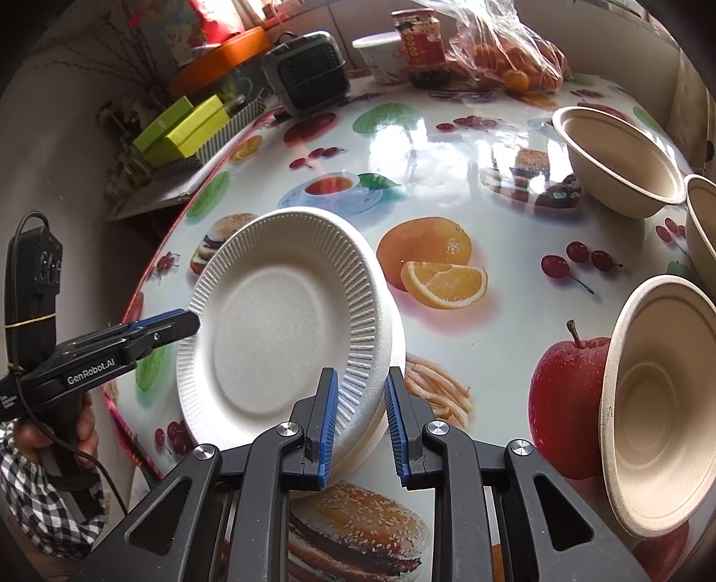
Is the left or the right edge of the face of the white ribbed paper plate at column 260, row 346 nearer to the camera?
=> right
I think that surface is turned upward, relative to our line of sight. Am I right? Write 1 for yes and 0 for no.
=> 1
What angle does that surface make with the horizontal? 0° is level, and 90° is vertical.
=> 7 degrees
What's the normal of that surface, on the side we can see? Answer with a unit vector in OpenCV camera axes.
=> [-0.39, -0.39, -0.84]
